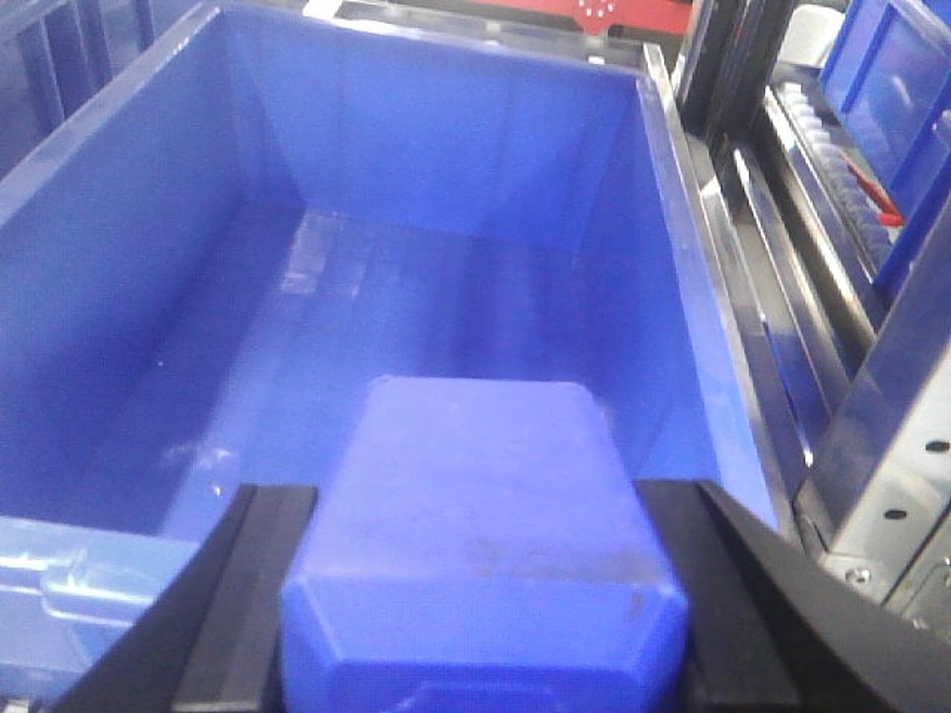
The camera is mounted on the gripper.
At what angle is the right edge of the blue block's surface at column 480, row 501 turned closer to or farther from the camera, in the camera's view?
6° farther from the camera.
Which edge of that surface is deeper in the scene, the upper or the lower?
The upper edge.
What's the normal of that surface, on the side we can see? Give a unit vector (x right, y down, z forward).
[0.06, -0.91, -0.40]
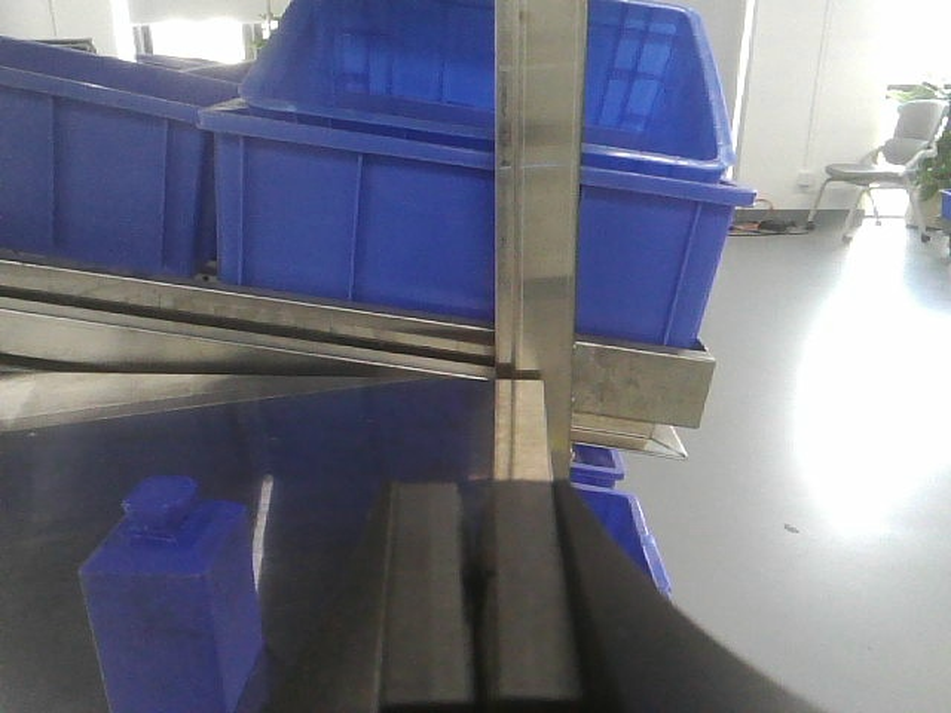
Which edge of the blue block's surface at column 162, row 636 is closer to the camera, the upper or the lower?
The upper edge.
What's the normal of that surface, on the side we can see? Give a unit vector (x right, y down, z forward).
[-0.05, 0.37, -0.93]
